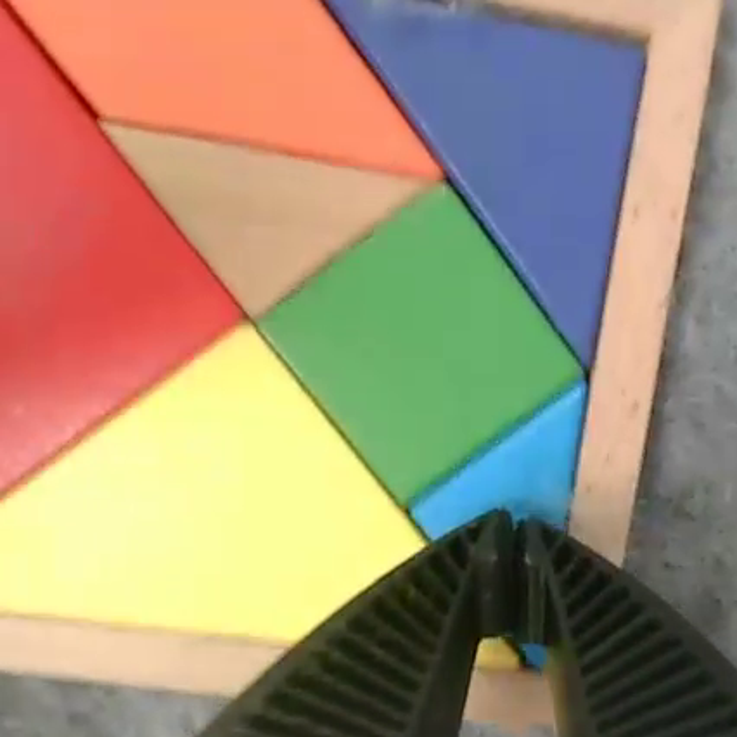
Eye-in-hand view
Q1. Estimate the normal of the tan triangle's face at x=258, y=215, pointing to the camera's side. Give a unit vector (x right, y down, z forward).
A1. (-0.20, 0.07, -0.98)

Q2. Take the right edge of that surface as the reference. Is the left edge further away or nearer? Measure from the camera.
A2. further away

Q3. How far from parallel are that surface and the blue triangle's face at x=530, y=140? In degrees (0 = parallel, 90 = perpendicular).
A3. 1 degree

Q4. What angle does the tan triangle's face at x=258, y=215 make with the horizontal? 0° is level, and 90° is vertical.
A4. 3 degrees

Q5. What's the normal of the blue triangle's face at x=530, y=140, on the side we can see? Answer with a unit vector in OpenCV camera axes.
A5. (-0.19, 0.07, -0.98)

